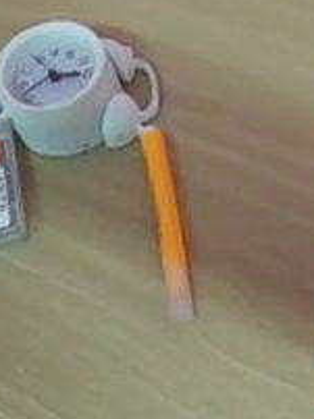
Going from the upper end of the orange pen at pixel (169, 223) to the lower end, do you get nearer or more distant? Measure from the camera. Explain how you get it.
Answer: Ends: lower (183, 320); upper (150, 127)
Axis, upper to lower (right, down, forward): x=0.12, y=0.80, z=-0.59
Result: Nearer.
